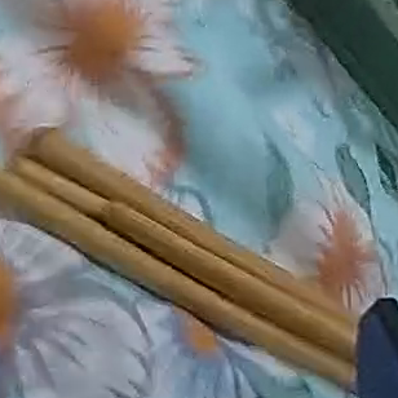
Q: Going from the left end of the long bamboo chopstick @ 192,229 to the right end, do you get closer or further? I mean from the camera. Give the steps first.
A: Ends: right 356,319; left 29,135
Axis, left to right (right, down, forward): (0.61, 0.37, 0.70)
Result: Further.
